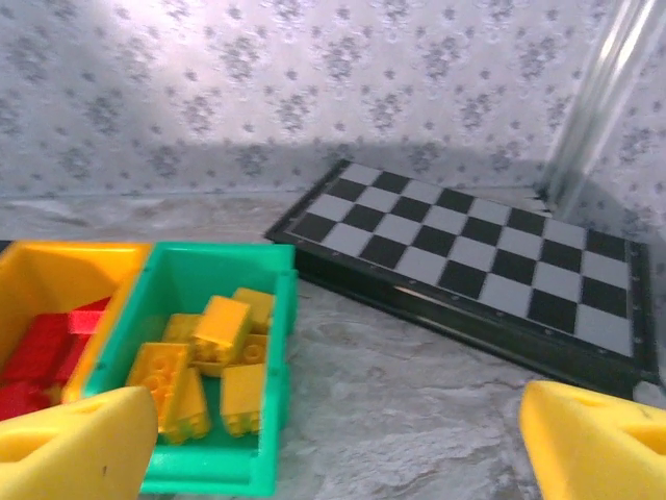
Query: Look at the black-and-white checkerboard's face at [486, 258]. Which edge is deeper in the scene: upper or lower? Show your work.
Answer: Normal (right, down, forward): [0.01, -0.74, -0.67]
Result: The upper edge
